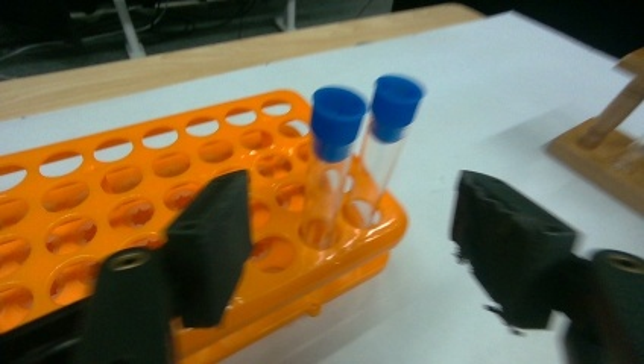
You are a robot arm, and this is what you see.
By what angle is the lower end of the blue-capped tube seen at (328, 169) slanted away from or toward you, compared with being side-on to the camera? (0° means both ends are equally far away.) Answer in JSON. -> {"direction": "away", "degrees": 52}
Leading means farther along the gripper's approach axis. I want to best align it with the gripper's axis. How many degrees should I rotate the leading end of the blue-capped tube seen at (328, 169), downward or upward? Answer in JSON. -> {"turn": "up", "degrees": 57}
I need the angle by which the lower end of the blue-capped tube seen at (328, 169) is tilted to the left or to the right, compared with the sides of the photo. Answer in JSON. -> {"direction": "left", "degrees": 9}
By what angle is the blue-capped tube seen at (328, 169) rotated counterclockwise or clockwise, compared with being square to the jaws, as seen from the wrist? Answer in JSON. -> {"direction": "CW", "degrees": 6}
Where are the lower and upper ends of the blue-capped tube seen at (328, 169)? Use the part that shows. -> (314, 248) and (341, 88)
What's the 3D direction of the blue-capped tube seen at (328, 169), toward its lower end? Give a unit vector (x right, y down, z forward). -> x=-0.09, y=0.63, z=0.77
